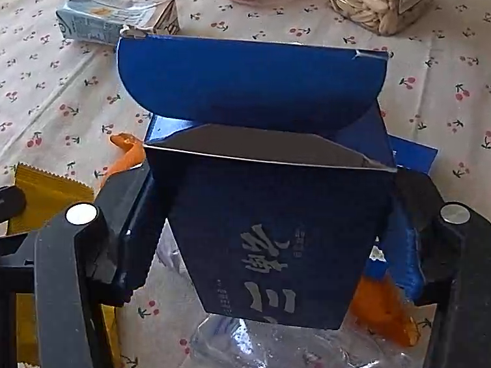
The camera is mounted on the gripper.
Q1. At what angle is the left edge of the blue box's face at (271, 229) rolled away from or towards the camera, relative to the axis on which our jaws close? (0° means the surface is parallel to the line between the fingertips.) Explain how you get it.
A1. Normal (right, down, forward): (-0.16, 0.74, -0.65)
Line between the fingertips: (1.00, 0.01, -0.06)
Result: 7° away

